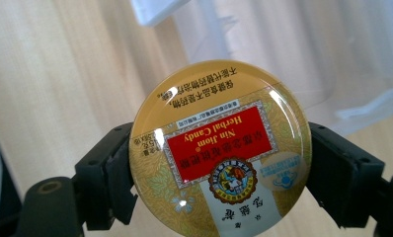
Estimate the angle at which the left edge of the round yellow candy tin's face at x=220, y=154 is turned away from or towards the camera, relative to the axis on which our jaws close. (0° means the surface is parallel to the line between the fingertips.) 1 degree towards
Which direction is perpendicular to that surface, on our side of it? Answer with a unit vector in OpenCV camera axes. x=0.02, y=0.05, z=-1.00
